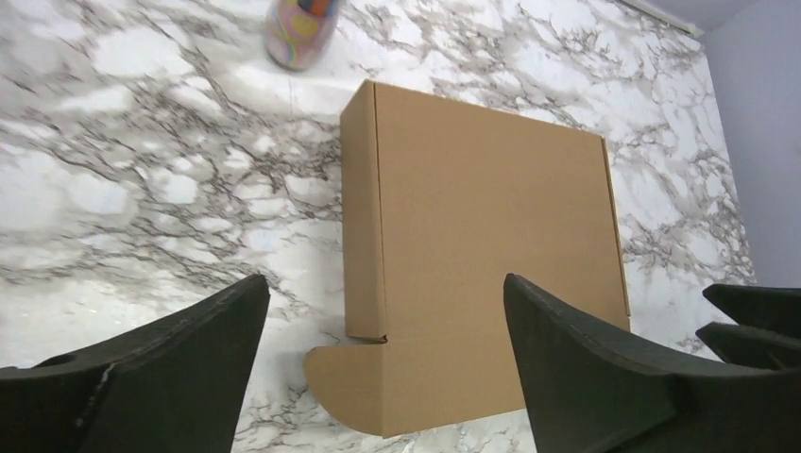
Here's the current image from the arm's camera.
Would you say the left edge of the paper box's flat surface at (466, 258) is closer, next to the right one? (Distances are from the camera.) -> Yes
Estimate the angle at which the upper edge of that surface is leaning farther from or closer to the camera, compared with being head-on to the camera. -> 9° farther from the camera
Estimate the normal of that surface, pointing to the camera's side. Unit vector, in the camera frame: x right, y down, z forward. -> (0.46, -0.19, -0.87)
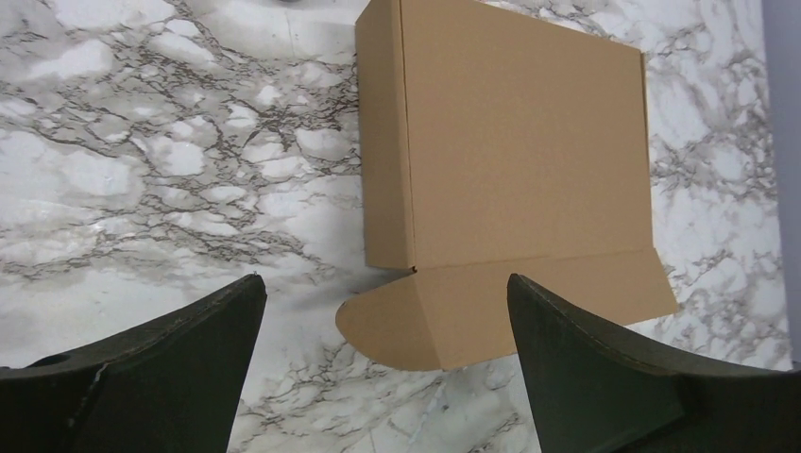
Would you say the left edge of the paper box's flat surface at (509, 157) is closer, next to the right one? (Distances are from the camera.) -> Yes
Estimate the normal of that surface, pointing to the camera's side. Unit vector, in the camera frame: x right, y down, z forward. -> (0.46, -0.04, -0.89)
